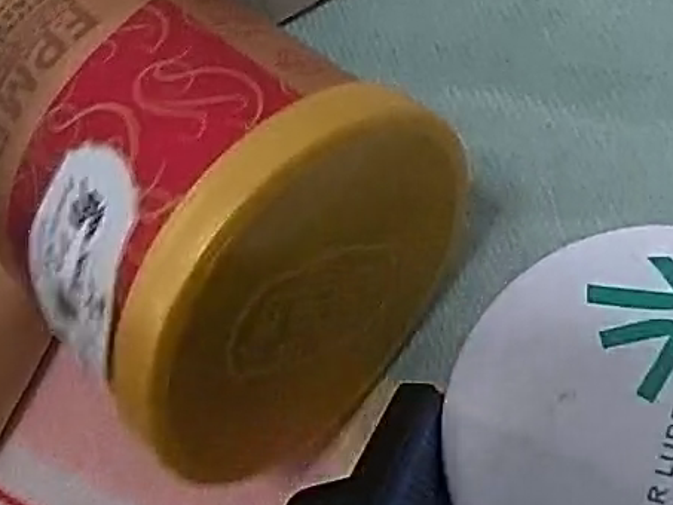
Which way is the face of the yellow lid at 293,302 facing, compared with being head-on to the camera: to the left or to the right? Right.
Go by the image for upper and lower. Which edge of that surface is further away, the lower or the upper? Lower.
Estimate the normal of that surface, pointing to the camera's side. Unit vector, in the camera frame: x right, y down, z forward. (0.67, 0.54, -0.50)
